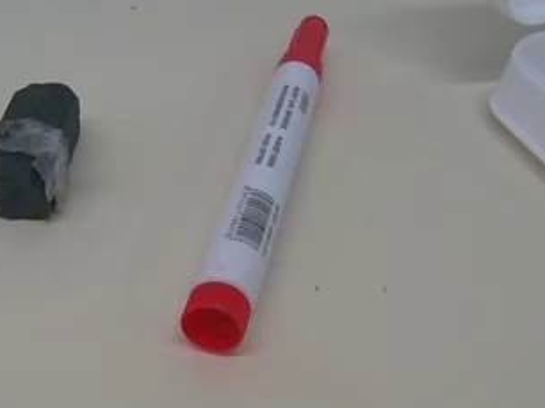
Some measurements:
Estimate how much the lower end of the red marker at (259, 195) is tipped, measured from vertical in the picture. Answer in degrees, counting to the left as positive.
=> 18
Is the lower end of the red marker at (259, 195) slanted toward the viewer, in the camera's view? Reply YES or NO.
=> YES
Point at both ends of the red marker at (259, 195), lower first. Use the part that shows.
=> (207, 351) and (319, 16)
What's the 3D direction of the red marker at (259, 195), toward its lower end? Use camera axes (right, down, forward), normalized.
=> [-0.18, 0.56, -0.81]
